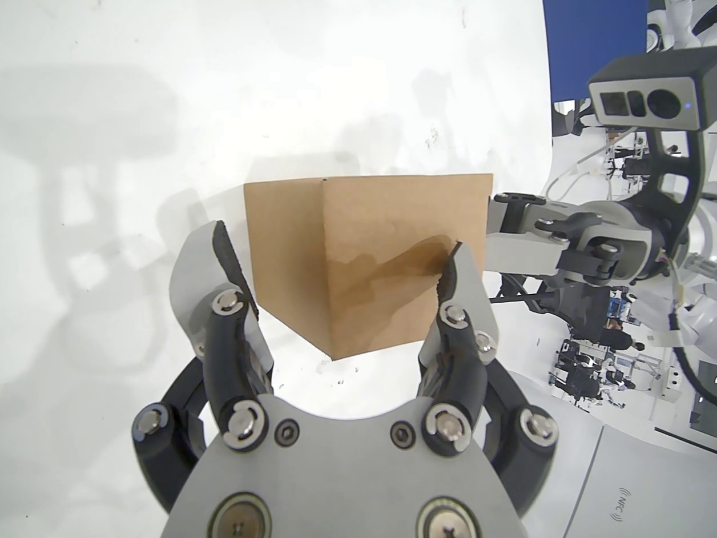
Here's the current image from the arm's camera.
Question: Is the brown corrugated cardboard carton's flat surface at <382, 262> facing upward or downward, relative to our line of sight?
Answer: down

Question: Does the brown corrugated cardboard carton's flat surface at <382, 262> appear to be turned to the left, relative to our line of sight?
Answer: no

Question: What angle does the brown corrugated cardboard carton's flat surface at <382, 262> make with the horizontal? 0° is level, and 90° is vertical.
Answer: 16 degrees

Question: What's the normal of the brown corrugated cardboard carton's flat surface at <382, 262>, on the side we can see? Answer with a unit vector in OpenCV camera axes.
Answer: x=0.47, y=0.28, z=-0.84

